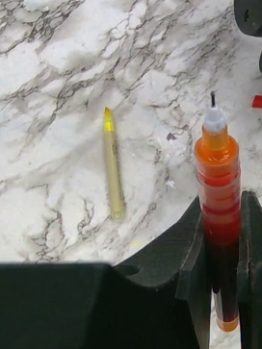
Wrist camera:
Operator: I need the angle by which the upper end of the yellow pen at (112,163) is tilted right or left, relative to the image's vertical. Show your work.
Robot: Ends: upper (106,108); lower (118,219)
Result: 6° left.
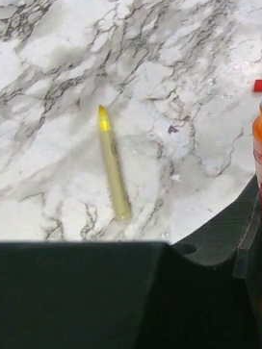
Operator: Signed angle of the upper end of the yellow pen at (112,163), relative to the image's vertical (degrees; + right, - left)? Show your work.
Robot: Ends: upper (100,106); lower (123,220)
Result: -11
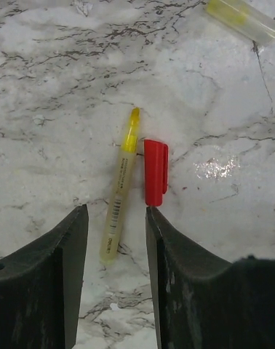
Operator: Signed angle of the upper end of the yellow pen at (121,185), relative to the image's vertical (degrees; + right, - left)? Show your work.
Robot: Ends: upper (136,107); lower (105,265)
Result: 11
